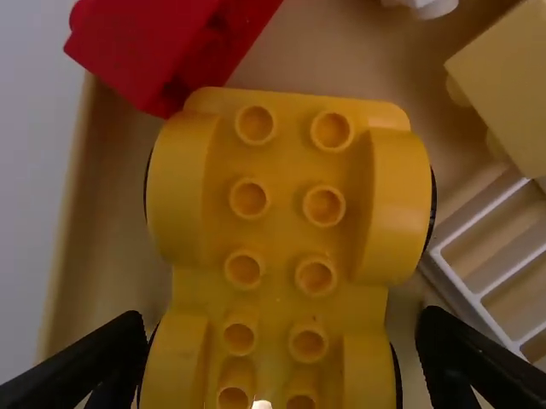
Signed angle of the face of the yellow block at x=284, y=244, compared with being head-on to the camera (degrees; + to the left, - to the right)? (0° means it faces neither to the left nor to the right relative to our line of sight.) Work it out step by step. Normal (right, down, forward): [-0.11, 0.11, -0.99]
Result: 5
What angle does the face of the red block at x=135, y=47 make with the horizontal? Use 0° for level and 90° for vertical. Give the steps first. Normal (right, down, forward): [-0.10, 0.15, -0.98]
Up: [-0.09, 0.12, -0.99]
Result: 2 deg
